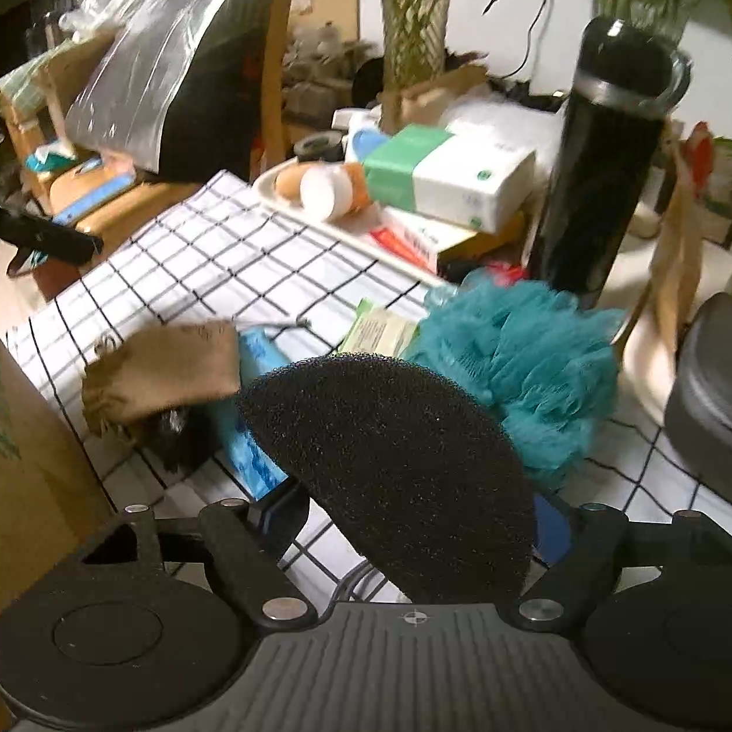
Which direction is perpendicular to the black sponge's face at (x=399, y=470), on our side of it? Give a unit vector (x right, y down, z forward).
(-0.12, -0.02, -0.99)
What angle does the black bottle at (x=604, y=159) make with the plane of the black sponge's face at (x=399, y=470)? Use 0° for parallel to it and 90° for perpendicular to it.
55°
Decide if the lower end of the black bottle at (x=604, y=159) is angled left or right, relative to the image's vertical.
left
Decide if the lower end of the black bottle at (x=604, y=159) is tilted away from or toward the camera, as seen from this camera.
away
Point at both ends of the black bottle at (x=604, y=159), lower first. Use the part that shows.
(x=559, y=295) and (x=640, y=25)
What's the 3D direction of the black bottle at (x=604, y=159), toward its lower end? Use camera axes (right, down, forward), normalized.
(0.06, 0.60, 0.80)
